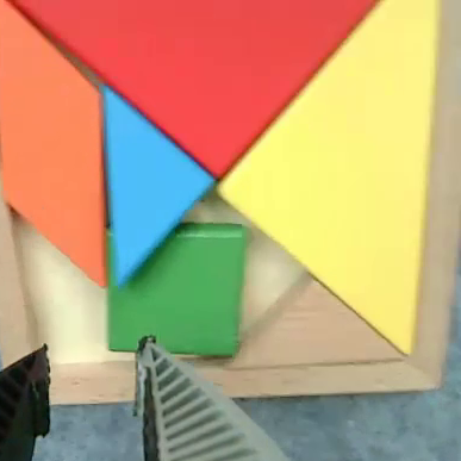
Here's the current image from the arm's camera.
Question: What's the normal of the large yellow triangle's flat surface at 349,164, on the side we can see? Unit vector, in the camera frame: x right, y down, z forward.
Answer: [0.19, 0.26, -0.95]

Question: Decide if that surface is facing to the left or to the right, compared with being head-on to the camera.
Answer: right

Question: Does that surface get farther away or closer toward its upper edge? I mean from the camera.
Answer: closer

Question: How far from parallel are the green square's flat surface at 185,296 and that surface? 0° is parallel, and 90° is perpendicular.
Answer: 1°

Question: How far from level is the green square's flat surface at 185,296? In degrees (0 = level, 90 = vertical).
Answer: 0°

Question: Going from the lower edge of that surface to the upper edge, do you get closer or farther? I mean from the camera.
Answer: closer

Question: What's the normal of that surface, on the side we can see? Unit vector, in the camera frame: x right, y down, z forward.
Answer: [0.18, 0.26, -0.95]

